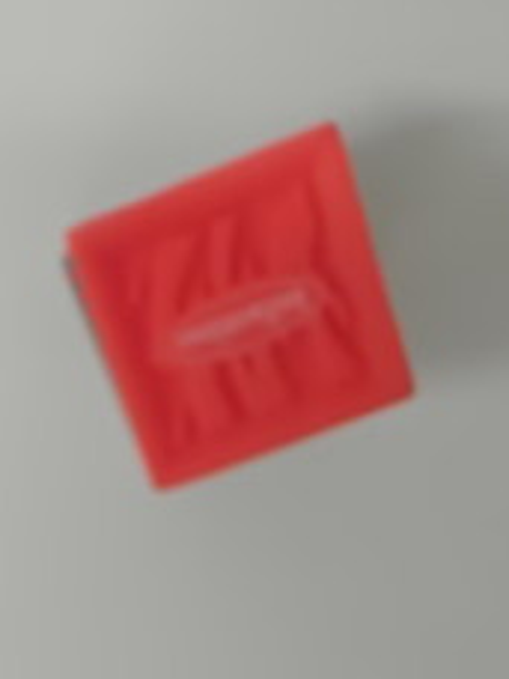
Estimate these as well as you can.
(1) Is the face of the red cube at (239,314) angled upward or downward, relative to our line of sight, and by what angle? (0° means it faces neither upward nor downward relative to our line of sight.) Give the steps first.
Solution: Normal (right, down, forward): [0.10, 0.04, -0.99]
Result: 1° downward.
